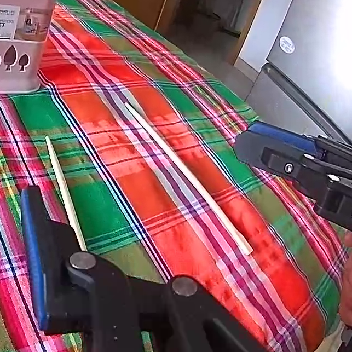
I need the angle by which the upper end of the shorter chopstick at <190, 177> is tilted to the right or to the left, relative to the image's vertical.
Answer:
39 degrees left
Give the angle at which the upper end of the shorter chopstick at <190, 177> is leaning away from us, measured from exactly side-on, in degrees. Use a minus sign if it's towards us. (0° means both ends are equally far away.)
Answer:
16
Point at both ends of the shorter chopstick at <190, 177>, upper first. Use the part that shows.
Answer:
<125, 102> and <250, 254>
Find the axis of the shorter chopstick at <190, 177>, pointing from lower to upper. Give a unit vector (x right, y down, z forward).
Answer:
x=-0.63, y=-0.73, z=0.28
